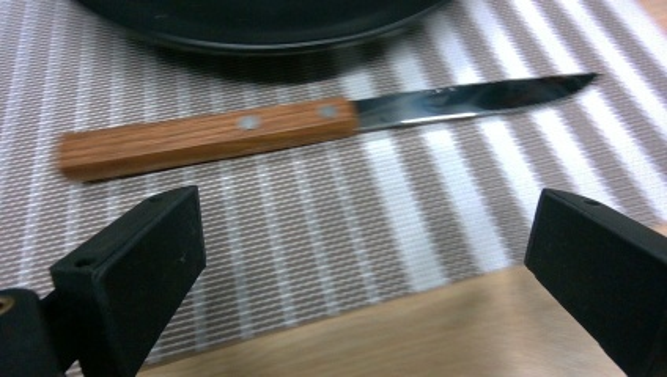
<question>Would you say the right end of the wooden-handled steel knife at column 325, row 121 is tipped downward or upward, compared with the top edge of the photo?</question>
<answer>Up.</answer>
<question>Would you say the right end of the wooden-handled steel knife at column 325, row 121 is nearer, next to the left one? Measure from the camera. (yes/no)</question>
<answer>No.</answer>
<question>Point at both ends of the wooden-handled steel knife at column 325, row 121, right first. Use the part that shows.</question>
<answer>column 595, row 82 and column 57, row 162</answer>
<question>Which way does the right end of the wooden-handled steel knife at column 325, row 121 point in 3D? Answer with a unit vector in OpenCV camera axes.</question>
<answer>x=0.97, y=-0.18, z=0.18</answer>
